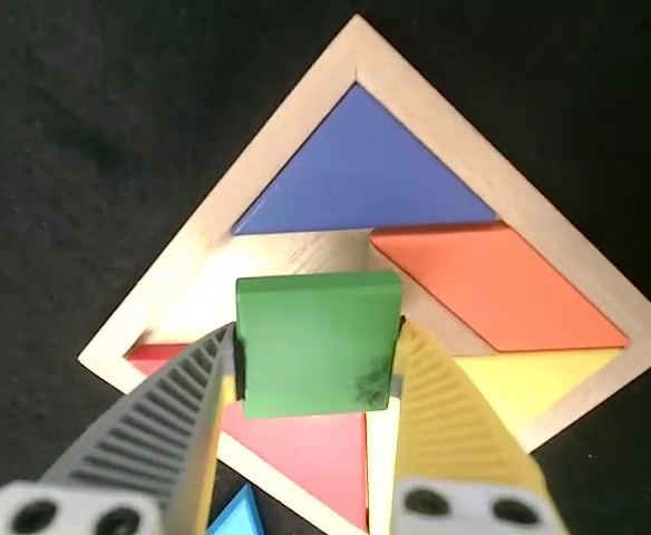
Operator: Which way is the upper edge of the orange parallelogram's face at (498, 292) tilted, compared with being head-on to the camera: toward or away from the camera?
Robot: Toward.
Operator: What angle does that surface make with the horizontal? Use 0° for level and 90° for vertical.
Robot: 1°.
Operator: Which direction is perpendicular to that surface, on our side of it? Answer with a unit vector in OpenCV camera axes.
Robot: x=0.02, y=0.42, z=-0.91
